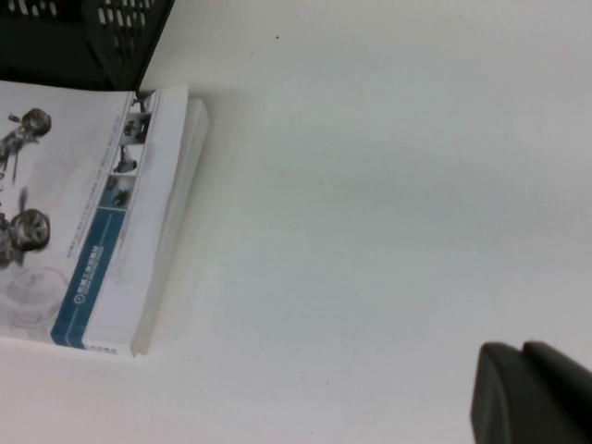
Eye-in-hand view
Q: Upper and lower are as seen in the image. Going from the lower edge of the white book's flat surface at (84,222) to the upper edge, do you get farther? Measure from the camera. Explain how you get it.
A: Normal (right, down, forward): [-0.07, -0.42, -0.91]
Result: Yes
